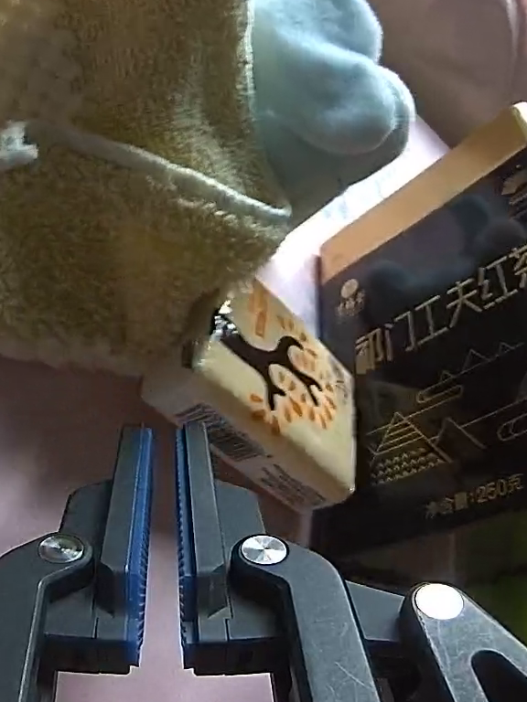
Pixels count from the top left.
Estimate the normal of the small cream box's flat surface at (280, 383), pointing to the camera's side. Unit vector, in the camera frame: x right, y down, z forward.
x=0.75, y=-0.29, z=-0.59
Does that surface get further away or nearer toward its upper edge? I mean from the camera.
further away
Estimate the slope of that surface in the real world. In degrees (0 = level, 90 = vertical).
8°
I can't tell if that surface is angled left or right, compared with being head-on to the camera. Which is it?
right
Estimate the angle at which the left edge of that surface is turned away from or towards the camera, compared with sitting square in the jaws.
40° towards
